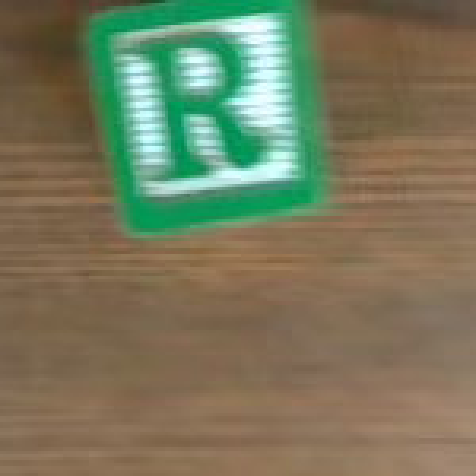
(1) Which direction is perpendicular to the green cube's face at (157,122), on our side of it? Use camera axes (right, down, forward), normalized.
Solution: (0.08, 0.17, -0.98)
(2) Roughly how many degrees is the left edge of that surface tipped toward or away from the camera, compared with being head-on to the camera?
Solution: 1 deg toward the camera
